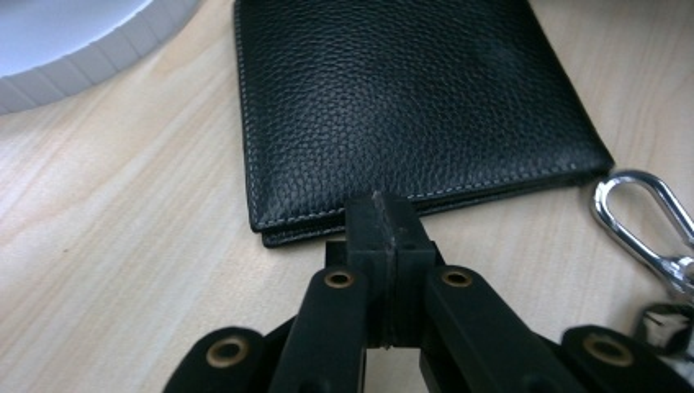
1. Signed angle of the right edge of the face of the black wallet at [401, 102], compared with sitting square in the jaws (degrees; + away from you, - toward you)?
-2
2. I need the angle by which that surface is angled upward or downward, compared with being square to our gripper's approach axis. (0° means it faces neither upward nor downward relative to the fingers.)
37 deg up
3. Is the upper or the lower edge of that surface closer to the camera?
lower
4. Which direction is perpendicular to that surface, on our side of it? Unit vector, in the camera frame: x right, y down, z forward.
(-0.03, -0.34, -0.94)
